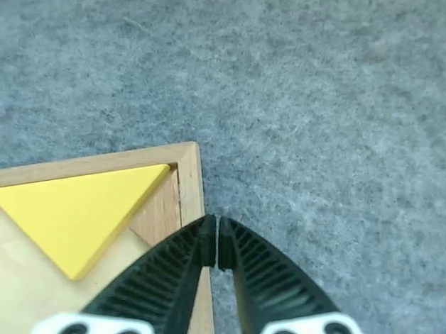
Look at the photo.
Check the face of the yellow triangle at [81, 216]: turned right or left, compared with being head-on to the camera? Left
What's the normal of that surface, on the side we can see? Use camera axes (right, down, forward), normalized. [-0.19, -0.22, -0.96]
